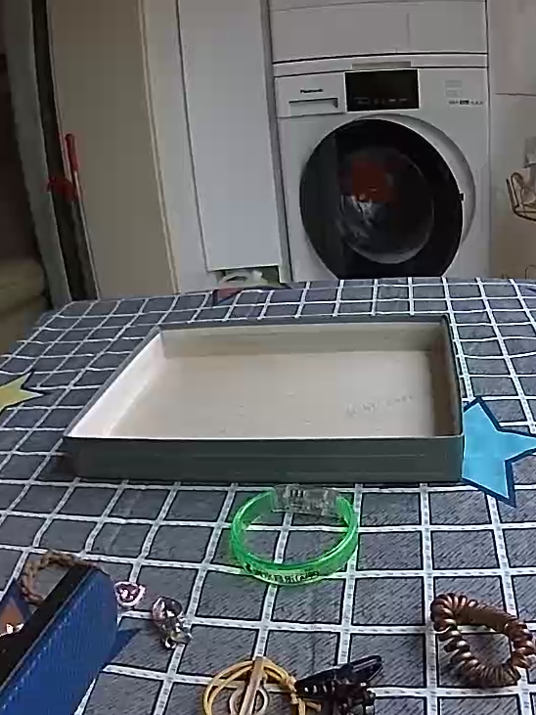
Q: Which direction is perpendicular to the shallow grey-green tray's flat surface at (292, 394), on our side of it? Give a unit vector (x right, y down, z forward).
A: [-0.14, -0.90, -0.42]
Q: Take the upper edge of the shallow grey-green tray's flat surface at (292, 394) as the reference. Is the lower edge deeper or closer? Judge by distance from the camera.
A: Closer
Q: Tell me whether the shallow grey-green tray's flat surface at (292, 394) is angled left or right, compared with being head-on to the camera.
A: Left
